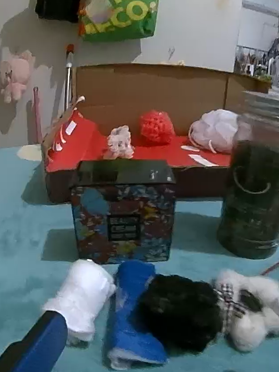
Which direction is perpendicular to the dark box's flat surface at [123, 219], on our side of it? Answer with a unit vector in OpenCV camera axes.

[0.09, 0.47, -0.88]

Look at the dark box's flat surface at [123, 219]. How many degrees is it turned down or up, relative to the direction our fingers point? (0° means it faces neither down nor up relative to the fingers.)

23° down

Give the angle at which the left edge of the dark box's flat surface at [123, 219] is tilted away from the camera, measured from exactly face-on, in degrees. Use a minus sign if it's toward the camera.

-3

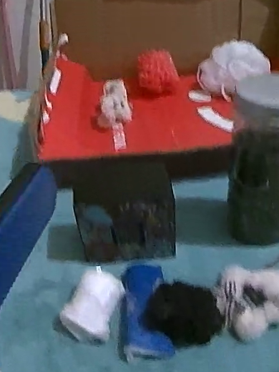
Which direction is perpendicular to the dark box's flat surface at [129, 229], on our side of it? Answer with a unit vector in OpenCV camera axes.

[0.11, 0.65, -0.76]

